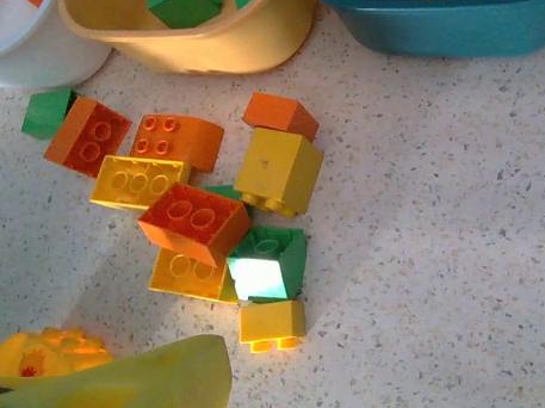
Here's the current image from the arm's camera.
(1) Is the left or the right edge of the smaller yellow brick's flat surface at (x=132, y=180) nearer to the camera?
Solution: Right.
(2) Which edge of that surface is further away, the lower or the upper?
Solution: Upper.
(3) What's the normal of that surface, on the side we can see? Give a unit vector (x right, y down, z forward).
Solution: x=-0.43, y=-0.28, z=-0.86
